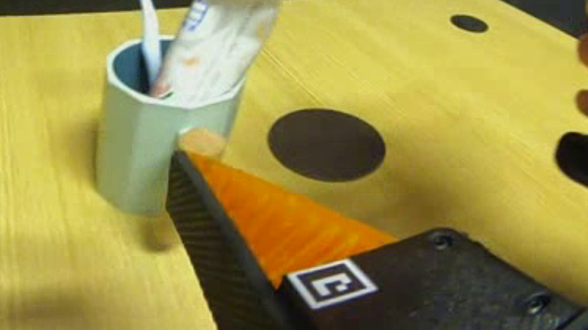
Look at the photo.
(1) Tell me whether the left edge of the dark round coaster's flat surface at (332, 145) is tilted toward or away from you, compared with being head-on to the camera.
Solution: toward me
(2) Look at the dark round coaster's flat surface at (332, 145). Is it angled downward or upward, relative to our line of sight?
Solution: upward
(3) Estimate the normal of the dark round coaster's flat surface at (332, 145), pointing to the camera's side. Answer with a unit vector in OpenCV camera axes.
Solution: x=0.23, y=-0.68, z=-0.69
